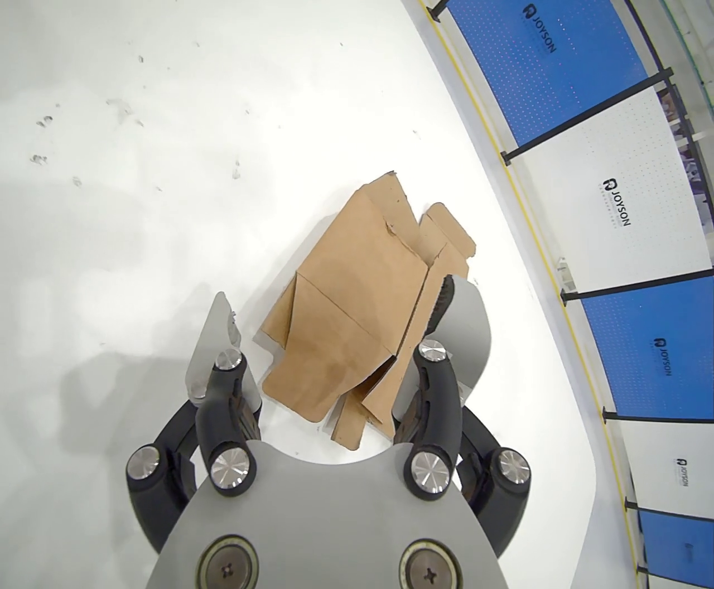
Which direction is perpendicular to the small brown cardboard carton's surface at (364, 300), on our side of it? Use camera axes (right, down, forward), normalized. (0.58, -0.18, -0.79)
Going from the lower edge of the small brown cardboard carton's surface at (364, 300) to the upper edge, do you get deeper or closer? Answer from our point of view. deeper
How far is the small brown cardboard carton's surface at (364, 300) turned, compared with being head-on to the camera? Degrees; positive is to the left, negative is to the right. -38
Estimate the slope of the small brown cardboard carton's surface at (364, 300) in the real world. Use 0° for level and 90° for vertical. 1°
